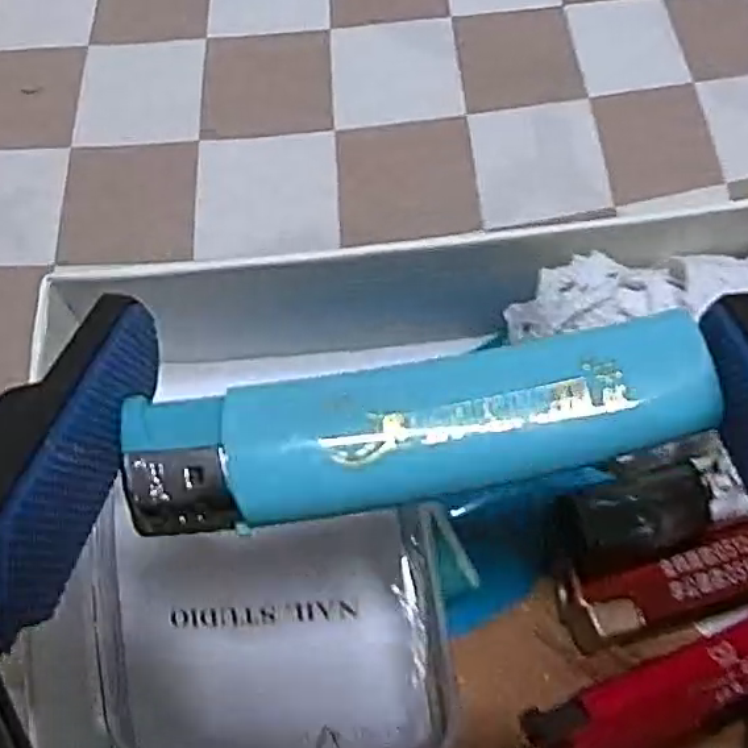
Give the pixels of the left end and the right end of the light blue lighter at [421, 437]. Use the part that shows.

[122, 477] and [715, 364]

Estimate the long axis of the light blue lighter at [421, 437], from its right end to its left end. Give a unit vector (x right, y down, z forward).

[-0.98, 0.18, -0.02]

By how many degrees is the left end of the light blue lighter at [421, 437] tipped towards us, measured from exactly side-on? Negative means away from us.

4

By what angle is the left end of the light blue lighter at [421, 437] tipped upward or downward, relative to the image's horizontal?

downward by 11°

